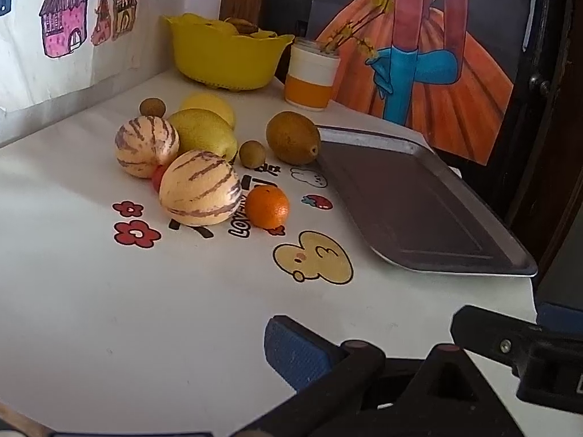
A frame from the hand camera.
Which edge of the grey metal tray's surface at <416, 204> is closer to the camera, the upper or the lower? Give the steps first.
Normal (right, down, forward): x=0.24, y=-0.84, z=-0.49
Result: lower
